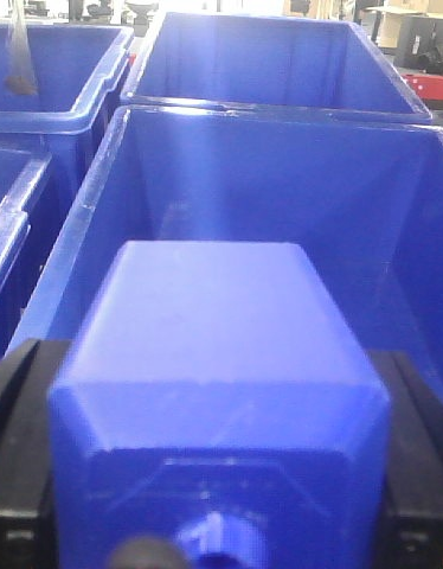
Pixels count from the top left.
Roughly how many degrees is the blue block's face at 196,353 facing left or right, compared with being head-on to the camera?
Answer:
left by 2°
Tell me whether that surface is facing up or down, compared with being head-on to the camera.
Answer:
up
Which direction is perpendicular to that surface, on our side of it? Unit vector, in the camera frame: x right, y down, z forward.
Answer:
x=0.00, y=-0.91, z=-0.42
